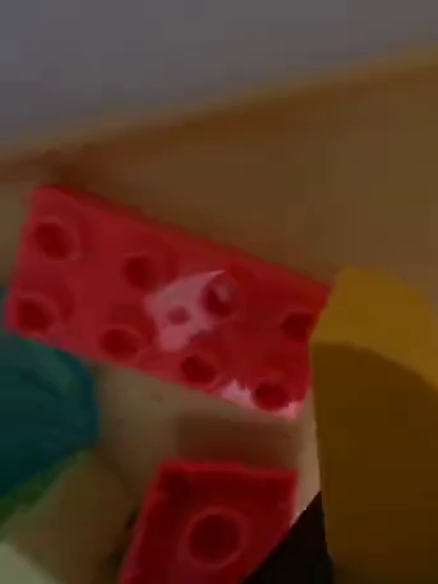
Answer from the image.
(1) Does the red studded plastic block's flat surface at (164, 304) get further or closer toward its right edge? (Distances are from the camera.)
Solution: closer
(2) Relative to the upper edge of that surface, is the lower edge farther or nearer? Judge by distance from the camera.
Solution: farther
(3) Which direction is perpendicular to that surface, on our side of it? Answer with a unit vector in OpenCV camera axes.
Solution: [-0.19, 0.21, -0.96]
